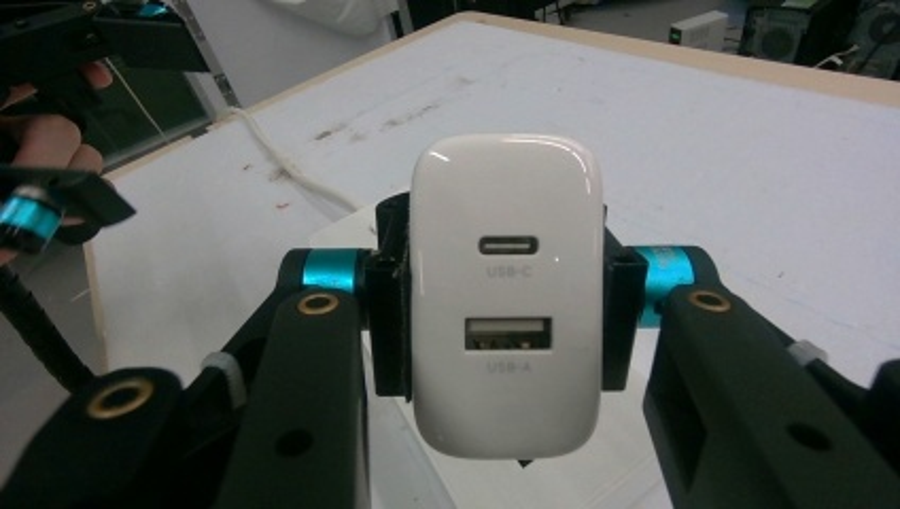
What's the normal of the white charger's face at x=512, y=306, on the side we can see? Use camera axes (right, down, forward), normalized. (0.00, 0.08, -1.00)
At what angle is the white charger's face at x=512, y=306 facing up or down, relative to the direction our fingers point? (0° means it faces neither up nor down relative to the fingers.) up by 13°
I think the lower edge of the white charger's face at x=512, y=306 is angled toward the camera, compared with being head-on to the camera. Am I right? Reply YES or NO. NO
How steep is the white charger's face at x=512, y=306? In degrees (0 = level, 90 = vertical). 53°
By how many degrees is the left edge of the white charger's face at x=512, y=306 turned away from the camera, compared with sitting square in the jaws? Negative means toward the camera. 0
